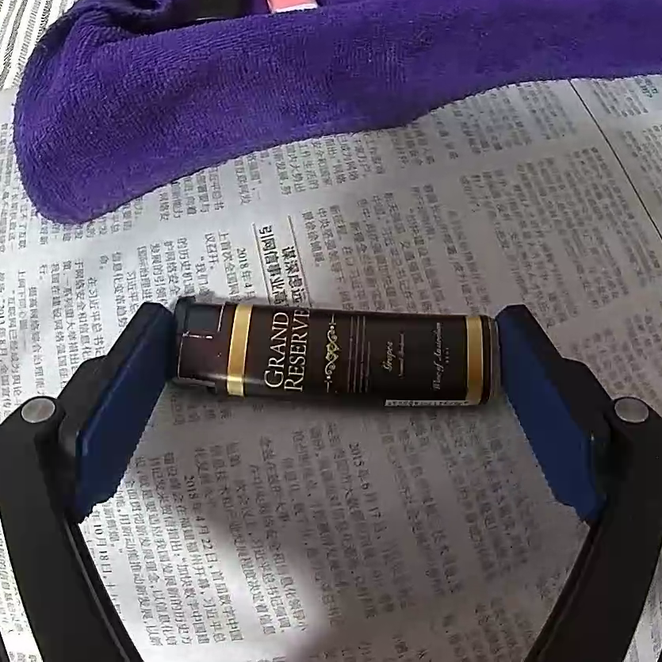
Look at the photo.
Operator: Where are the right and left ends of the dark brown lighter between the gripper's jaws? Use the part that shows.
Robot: column 500, row 364 and column 169, row 337
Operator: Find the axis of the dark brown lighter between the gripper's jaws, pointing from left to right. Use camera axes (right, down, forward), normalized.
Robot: [1.00, 0.08, -0.02]
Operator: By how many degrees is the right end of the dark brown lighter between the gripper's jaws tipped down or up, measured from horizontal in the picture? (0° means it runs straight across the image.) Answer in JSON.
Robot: {"direction": "down", "degrees": 5}
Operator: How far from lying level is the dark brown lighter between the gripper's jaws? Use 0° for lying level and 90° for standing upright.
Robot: 1 degree.
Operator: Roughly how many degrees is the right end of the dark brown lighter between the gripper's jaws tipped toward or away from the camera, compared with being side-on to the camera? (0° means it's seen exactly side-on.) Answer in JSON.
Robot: {"direction": "none", "degrees": 0}
